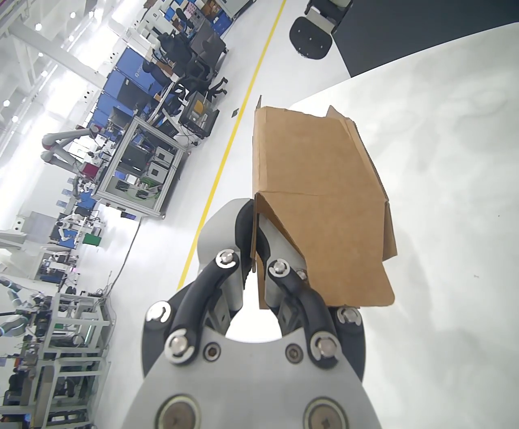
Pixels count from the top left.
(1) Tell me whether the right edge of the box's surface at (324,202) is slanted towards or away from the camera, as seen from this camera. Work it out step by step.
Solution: Normal (right, down, forward): x=0.13, y=-0.52, z=-0.84
Result: away
